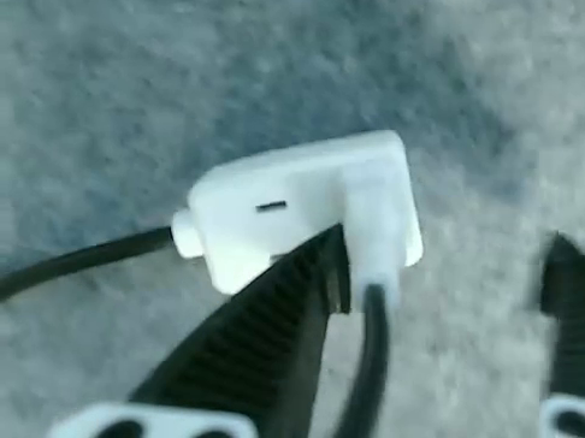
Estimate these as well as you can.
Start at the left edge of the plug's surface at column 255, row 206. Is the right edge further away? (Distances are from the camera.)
no
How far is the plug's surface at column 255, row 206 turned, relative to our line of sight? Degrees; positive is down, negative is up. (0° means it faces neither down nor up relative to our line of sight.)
21
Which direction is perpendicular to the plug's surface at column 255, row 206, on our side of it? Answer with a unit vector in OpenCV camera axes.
[-0.11, 0.37, -0.92]
